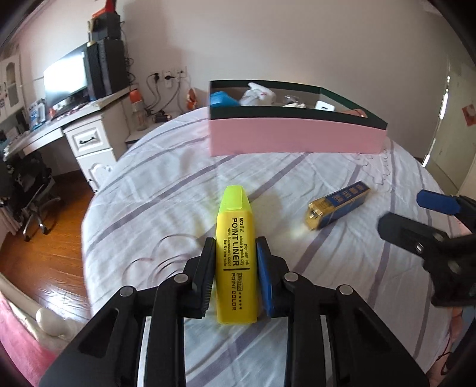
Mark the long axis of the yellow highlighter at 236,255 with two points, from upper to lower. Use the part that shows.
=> 232,185 and 239,323
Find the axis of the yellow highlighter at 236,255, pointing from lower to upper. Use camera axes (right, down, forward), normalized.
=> (-0.05, -0.79, 0.61)
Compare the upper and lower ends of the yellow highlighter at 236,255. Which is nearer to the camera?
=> The lower end
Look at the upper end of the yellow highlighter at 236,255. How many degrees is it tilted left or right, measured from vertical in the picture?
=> Left by 3 degrees
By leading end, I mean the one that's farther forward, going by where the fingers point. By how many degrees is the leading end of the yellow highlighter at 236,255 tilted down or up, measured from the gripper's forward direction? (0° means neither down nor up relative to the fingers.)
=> Up by 37 degrees
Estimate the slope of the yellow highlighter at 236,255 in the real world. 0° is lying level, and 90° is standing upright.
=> 10 degrees
